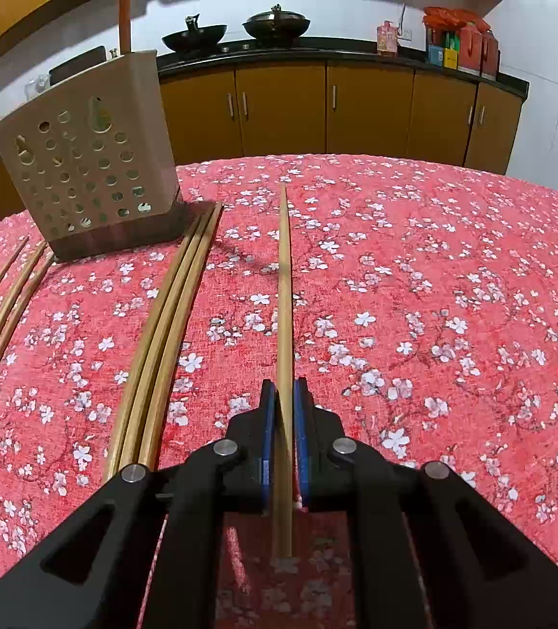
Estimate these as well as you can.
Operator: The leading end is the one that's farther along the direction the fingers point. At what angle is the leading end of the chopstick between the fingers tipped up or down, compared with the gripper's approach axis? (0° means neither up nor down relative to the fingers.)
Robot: 34° up
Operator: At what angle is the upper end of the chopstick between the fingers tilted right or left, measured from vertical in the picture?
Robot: 0°
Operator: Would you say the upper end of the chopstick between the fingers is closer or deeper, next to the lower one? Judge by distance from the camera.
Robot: deeper
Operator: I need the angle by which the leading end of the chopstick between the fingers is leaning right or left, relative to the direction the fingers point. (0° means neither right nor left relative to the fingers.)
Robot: 0°
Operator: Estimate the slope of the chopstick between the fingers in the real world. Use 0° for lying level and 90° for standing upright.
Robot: 1°
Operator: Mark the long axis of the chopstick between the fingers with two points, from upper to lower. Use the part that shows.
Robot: (285, 184) and (284, 557)
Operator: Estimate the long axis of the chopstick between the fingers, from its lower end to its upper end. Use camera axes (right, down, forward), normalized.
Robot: [0.01, -0.76, 0.65]
